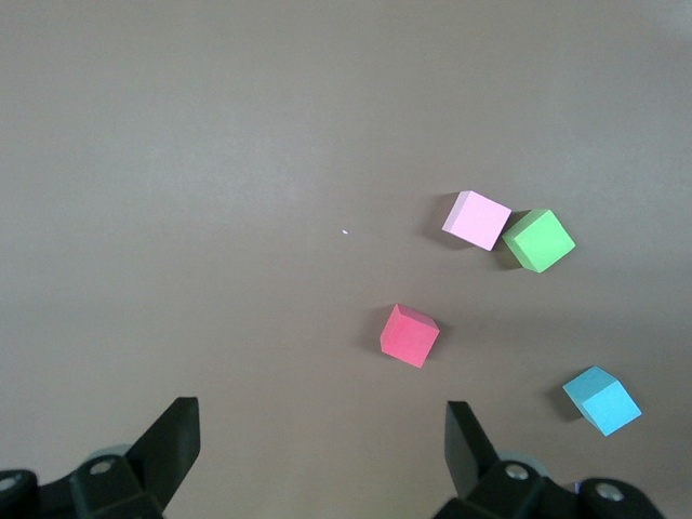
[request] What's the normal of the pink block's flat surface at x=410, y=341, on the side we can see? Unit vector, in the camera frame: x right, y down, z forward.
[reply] (-0.04, 0.10, -0.99)
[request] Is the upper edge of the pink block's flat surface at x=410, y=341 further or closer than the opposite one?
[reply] closer
